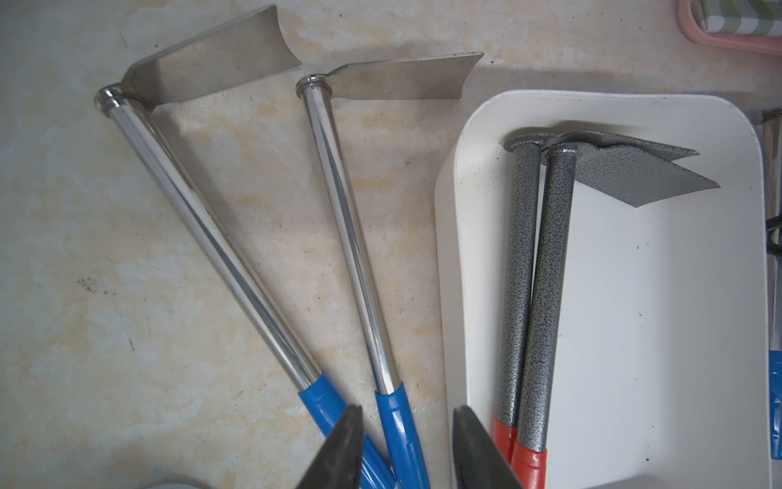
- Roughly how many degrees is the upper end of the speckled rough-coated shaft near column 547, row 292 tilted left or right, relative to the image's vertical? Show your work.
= Ends: upper column 563, row 143; lower column 529, row 449
Result: Right by 6°.
